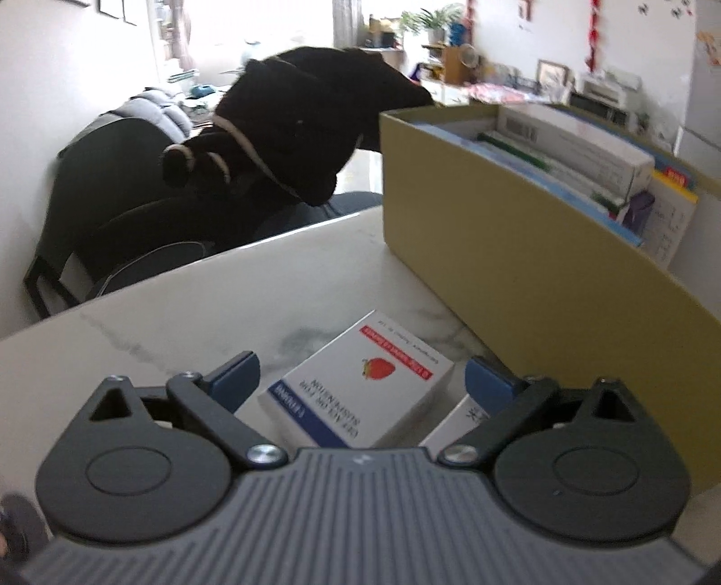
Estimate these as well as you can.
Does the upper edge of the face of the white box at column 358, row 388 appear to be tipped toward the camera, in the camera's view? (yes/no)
no
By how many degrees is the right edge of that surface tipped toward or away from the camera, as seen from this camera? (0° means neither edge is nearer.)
toward by 2°
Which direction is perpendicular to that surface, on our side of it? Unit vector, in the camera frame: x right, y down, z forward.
x=-0.02, y=-0.67, z=-0.74
